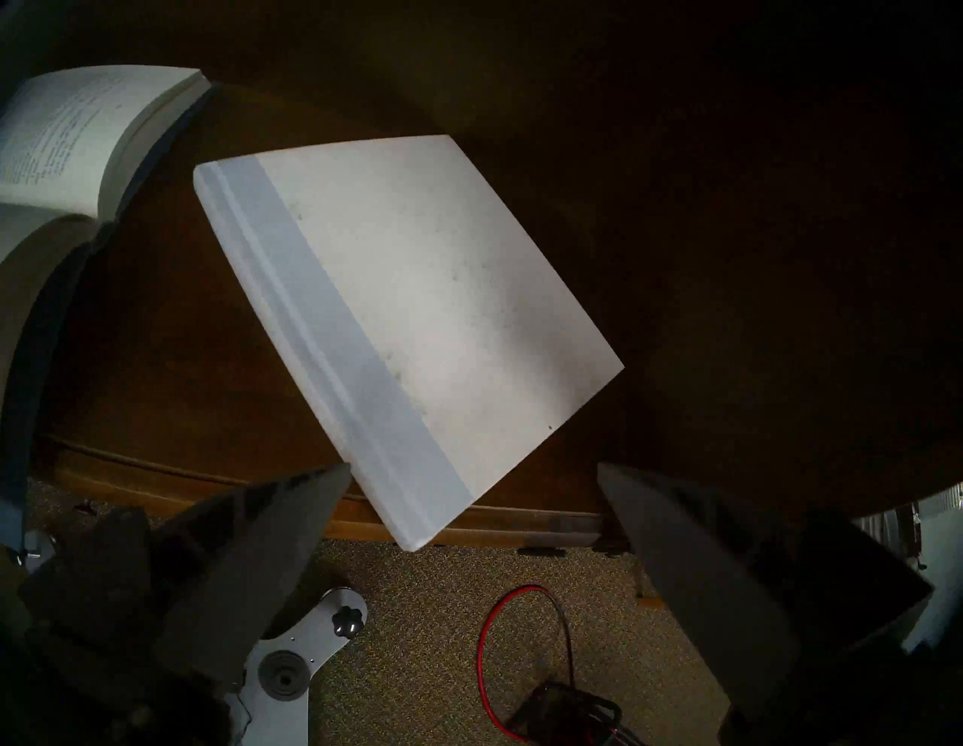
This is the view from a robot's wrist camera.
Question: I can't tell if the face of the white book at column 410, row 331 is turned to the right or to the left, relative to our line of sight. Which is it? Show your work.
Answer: Normal (right, down, forward): x=0.45, y=-0.37, z=-0.81
Result: Right

